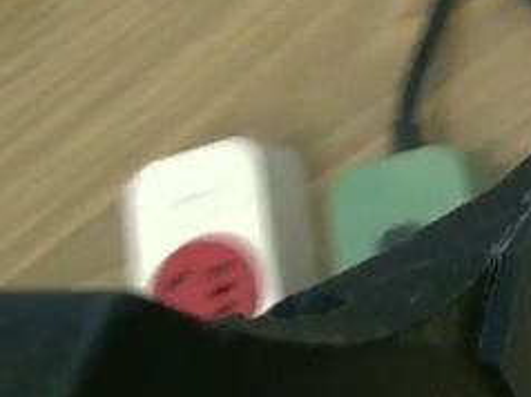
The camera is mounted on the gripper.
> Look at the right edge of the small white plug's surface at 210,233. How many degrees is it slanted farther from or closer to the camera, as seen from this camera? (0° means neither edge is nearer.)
34 deg closer
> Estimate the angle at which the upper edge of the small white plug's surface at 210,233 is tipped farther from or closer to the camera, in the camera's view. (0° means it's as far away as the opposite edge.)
9 deg farther
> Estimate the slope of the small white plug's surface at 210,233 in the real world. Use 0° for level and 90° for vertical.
2 deg
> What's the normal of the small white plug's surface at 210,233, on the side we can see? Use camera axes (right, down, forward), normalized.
[-0.51, -0.16, -0.85]
